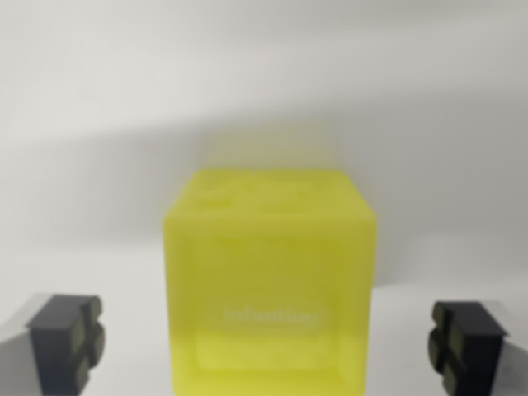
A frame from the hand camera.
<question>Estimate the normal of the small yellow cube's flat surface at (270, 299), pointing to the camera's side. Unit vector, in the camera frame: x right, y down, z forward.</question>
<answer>[-0.04, 0.20, -0.98]</answer>
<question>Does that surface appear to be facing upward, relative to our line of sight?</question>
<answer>no</answer>
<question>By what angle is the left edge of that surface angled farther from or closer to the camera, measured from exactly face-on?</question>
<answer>2° farther from the camera</answer>
